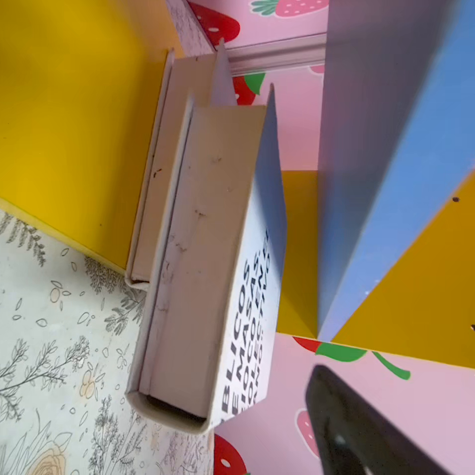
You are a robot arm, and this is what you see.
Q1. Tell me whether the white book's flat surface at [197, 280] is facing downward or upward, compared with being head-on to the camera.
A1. upward

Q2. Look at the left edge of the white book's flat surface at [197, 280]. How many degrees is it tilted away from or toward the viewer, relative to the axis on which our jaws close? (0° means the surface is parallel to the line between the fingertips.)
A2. 22° away from the viewer

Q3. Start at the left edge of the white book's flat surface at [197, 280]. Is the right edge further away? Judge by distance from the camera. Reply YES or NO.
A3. NO

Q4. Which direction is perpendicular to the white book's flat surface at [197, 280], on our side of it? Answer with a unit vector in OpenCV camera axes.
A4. [-0.12, -0.28, -0.95]

